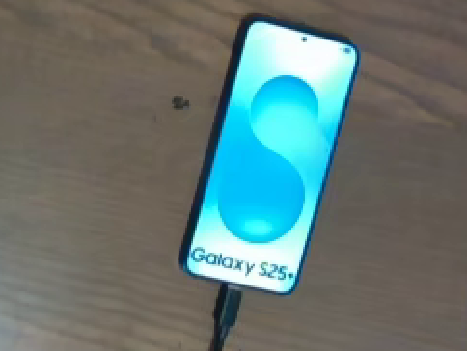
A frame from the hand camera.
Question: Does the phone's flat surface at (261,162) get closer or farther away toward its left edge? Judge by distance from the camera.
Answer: closer

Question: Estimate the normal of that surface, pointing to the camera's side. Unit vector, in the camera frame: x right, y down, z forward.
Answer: (0.49, 0.08, -0.87)

